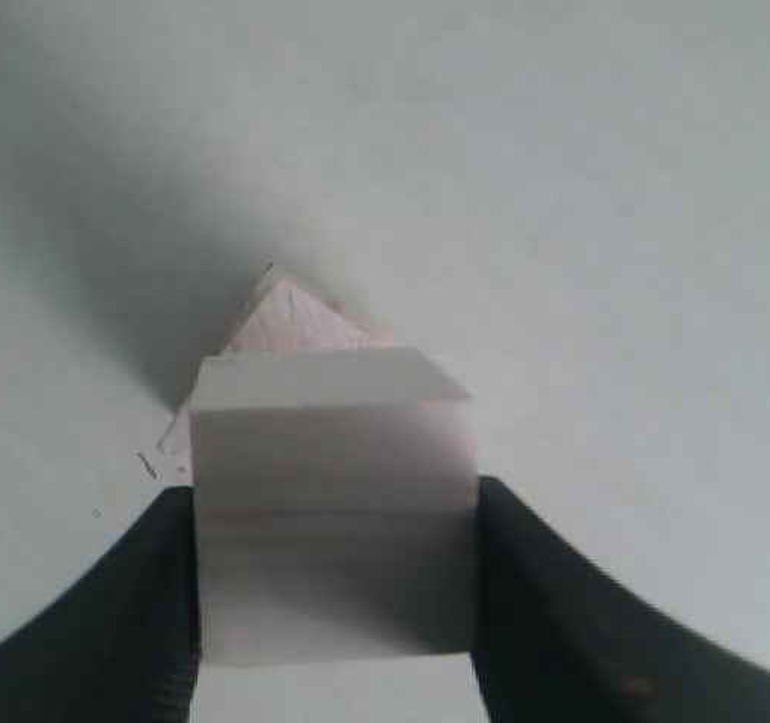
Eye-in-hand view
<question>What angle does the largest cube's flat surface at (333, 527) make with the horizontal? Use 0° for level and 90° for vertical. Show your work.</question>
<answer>Normal (right, down, forward): x=0.16, y=0.12, z=-0.98
Up: x=0.12, y=-0.01, z=-0.99
Result: 8 degrees.</answer>
